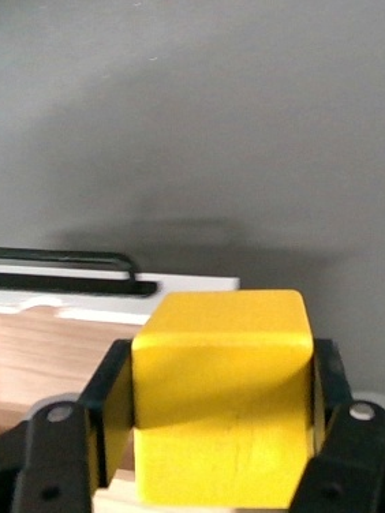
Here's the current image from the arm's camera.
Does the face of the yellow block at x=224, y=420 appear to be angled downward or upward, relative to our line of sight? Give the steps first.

Normal (right, down, forward): x=-0.11, y=0.18, z=-0.98
Result: down

